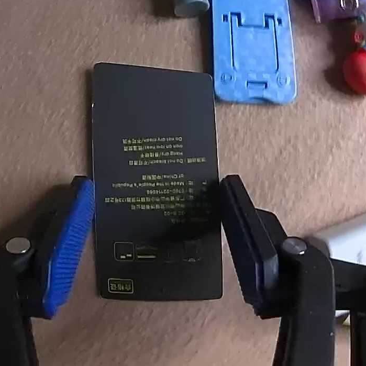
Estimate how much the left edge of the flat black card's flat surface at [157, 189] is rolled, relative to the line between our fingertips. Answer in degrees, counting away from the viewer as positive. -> 3
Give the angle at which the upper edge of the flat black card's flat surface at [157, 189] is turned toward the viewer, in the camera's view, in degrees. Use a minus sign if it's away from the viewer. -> 2
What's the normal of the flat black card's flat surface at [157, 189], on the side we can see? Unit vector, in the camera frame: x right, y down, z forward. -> (0.04, 0.02, -1.00)
